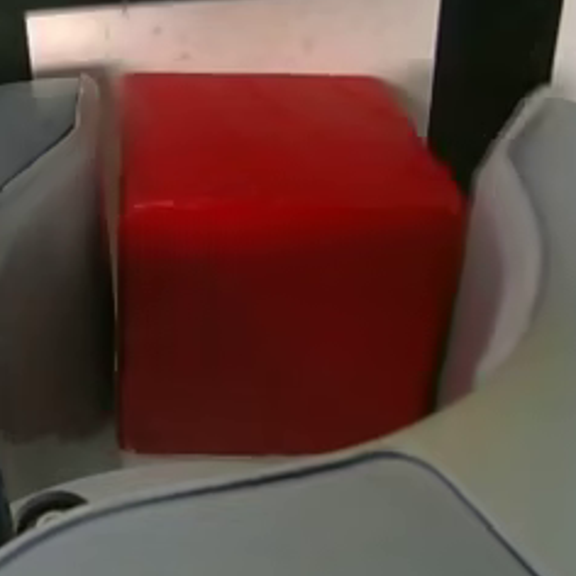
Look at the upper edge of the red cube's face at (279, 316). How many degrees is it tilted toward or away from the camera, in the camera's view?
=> toward by 33°
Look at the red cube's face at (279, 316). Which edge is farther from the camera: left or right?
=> right
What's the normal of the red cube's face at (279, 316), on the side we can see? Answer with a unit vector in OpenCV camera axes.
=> [0.14, 0.52, -0.85]
